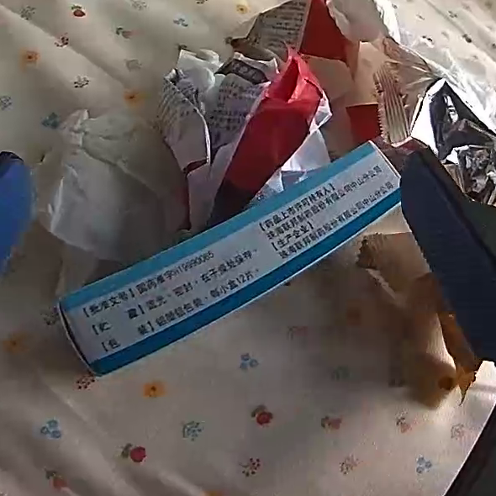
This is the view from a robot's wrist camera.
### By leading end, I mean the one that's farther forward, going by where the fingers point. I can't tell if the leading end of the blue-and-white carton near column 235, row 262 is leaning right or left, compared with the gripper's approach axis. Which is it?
right

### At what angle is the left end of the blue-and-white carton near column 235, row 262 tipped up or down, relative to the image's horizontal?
31 degrees down

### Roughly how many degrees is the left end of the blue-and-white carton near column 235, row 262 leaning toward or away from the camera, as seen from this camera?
22 degrees toward the camera

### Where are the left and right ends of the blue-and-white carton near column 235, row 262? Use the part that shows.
column 72, row 347 and column 388, row 160

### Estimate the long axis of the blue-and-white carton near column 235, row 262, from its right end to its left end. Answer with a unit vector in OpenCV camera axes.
x=-0.79, y=0.49, z=-0.37

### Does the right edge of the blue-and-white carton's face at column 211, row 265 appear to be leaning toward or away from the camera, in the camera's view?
away from the camera

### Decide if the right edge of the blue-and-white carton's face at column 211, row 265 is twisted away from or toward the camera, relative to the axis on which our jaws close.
away from the camera

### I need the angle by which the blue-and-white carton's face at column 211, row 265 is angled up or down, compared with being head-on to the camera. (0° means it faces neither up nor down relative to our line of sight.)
12 degrees up

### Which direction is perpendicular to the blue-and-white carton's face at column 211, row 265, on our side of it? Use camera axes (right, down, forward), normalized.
x=0.28, y=-0.24, z=-0.93

